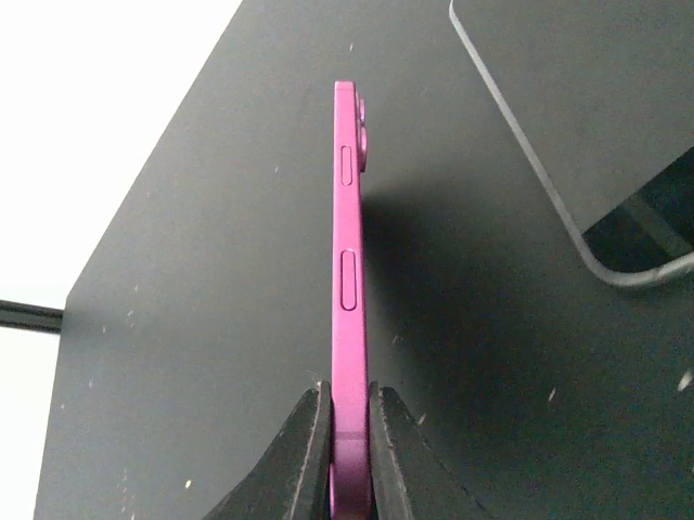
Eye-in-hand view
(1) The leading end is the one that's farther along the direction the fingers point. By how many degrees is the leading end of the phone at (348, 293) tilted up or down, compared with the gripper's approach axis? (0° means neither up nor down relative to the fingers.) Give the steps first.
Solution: Ends: upper (348, 81); lower (348, 518)
Axis, lower to upper (right, down, forward): (0.00, -0.82, 0.57)
Fingers: (0.02, -0.42, 0.91)
Result: 30° up.
